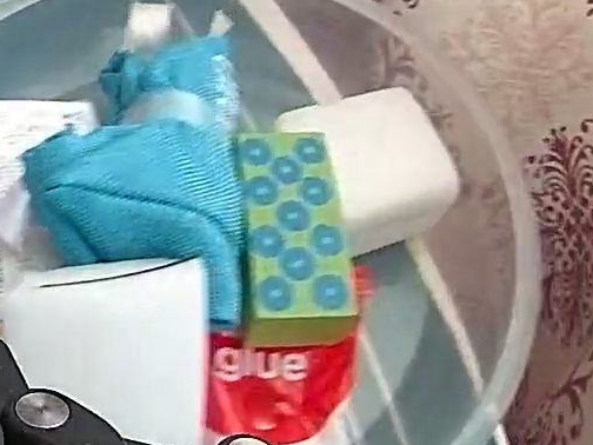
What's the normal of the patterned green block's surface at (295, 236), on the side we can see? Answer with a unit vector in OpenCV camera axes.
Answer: [0.25, -0.58, -0.77]
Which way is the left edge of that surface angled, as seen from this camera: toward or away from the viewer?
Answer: Toward the viewer.
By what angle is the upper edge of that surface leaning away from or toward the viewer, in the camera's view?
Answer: 36 degrees away from the viewer.
